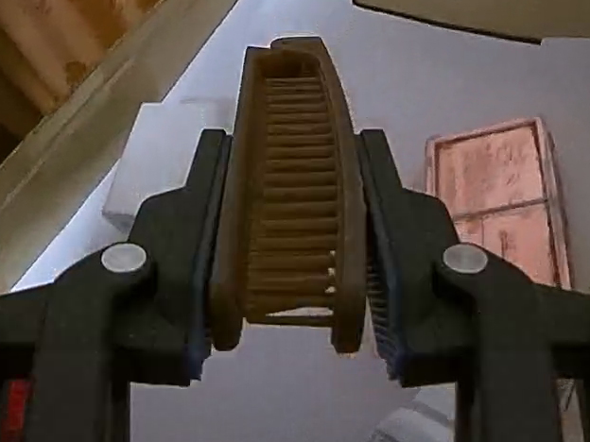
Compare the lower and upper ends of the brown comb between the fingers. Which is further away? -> Upper
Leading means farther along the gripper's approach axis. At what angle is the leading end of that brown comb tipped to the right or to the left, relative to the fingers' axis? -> Right by 1°
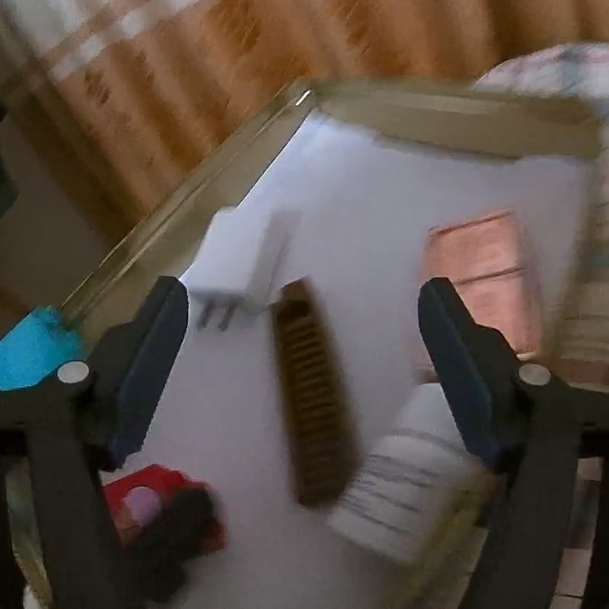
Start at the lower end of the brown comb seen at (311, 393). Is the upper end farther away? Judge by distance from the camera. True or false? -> True
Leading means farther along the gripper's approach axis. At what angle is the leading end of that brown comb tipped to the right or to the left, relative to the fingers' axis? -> Left by 9°
